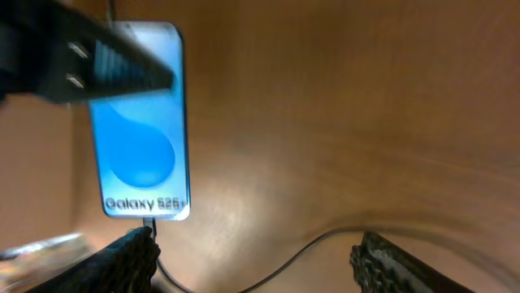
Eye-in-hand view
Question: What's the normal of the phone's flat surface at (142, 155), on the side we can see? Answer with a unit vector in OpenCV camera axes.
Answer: [0.02, 0.22, -0.98]

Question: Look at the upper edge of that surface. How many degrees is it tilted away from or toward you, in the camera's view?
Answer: Toward me by 15°

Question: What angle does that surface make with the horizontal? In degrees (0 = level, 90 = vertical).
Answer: 42°

